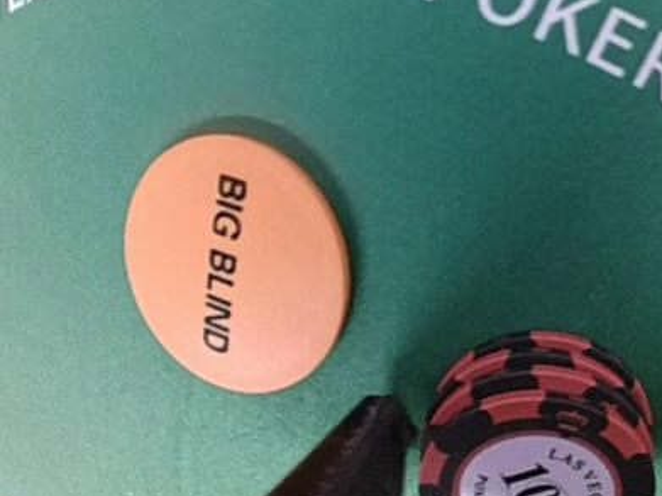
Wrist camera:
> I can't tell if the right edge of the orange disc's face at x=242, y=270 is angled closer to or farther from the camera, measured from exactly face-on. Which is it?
Closer
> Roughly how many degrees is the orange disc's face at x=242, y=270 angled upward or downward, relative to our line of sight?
16 degrees down
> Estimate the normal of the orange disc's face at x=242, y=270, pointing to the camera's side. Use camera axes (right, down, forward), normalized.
(-0.35, 0.21, -0.91)
